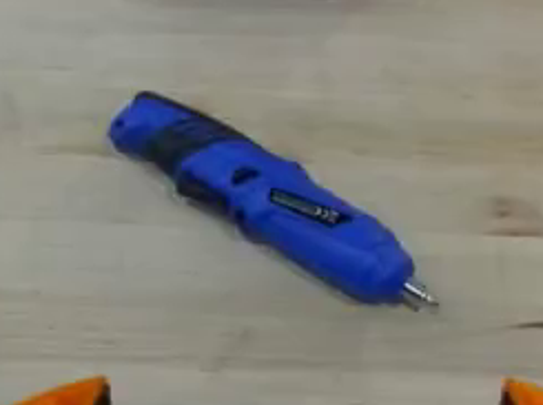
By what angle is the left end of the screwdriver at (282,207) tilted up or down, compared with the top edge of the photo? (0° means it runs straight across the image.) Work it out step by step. Ends: left (124,102); right (435,308)
Result: Up by 34°
